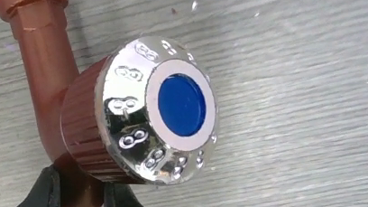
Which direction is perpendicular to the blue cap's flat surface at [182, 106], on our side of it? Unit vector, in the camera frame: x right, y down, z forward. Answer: (0.64, -0.13, -0.76)
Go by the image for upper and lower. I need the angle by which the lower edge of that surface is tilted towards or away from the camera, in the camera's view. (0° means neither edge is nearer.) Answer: Towards by 9 degrees
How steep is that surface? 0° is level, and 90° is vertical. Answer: 36 degrees
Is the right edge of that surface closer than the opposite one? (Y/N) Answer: N
